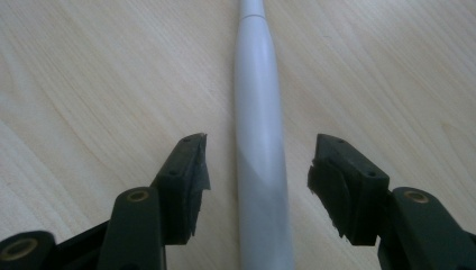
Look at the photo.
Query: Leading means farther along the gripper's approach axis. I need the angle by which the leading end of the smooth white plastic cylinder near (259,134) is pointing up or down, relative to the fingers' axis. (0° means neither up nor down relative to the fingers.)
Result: up by 60 degrees
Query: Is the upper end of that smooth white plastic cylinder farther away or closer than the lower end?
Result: farther away
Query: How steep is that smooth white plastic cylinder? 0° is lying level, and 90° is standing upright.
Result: 1 degree
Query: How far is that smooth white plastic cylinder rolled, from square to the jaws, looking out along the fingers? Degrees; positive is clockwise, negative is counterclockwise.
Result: -2
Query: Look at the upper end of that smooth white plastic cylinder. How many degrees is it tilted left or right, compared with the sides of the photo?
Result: left by 3 degrees
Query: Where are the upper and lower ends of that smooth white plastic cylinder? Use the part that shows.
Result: (253,0) and (265,269)
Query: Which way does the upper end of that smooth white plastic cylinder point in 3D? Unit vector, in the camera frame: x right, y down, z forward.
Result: (-0.03, -0.98, 0.21)
